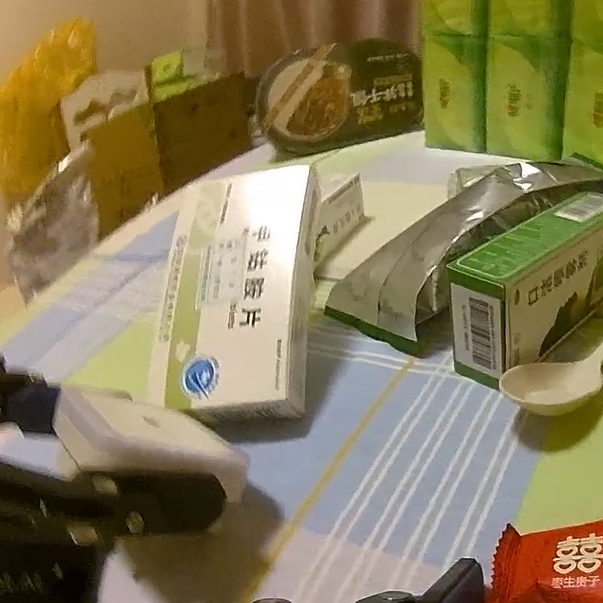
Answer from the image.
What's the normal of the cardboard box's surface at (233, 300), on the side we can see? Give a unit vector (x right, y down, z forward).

(-0.28, -0.45, -0.85)

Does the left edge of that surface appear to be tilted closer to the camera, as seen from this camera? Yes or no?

No.

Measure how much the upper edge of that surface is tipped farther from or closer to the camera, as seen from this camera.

Farther by 29°.

